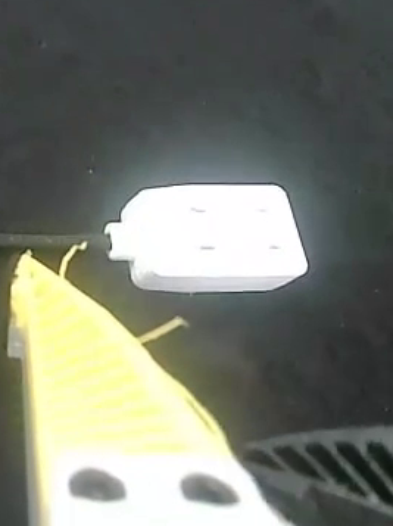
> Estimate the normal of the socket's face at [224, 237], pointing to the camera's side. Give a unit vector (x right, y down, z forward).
[0.39, -0.26, -0.89]
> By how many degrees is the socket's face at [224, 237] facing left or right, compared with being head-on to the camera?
26 degrees right.
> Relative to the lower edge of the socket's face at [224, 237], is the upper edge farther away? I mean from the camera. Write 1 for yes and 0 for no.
1
